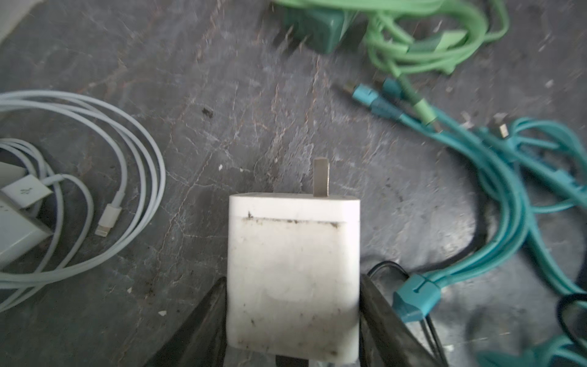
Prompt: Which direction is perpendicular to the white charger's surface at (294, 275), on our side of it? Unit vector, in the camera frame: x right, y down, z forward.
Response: [-0.13, -0.01, -0.99]

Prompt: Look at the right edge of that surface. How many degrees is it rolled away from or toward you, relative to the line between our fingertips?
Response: Toward by 8°.

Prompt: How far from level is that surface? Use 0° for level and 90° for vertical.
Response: 10°.

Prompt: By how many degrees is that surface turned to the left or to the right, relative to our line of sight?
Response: Left by 8°.

